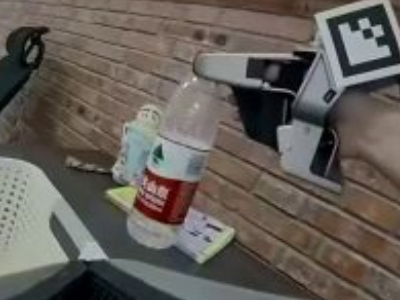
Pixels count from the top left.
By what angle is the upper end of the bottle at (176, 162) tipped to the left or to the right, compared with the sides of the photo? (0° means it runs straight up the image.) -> 19 degrees right.
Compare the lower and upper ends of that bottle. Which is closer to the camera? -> Upper.
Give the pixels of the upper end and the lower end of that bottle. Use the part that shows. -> (203, 79) and (145, 245)
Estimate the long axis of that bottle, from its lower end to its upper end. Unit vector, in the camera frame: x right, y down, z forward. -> (0.33, -0.93, -0.16)
